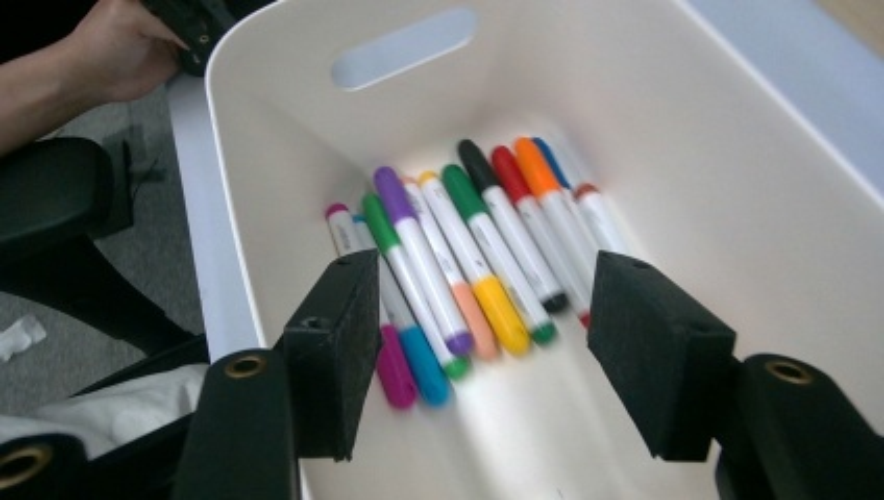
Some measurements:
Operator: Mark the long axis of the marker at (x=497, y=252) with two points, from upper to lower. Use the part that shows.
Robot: (x=446, y=166) and (x=549, y=341)
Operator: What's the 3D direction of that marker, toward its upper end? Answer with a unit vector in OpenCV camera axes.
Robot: x=-0.43, y=-0.82, z=0.38
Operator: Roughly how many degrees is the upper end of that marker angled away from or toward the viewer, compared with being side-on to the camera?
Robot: away by 20°
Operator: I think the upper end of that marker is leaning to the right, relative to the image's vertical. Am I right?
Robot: no
